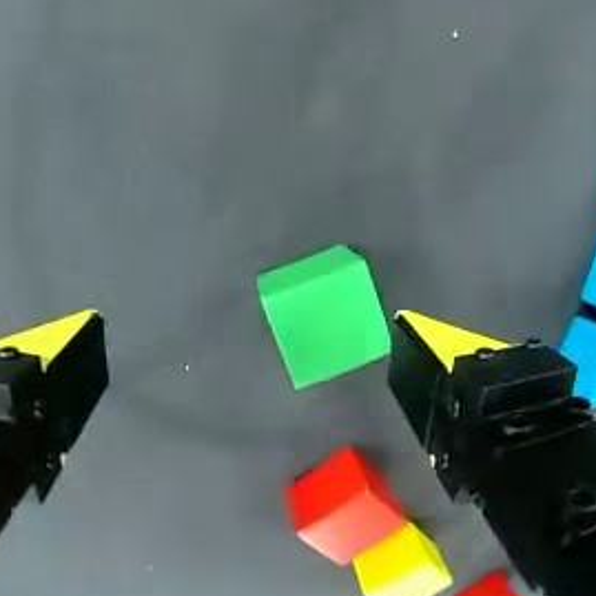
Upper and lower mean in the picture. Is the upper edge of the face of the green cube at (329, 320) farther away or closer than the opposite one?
closer

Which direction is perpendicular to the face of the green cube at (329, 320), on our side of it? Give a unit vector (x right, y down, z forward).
[0.13, 0.27, -0.95]

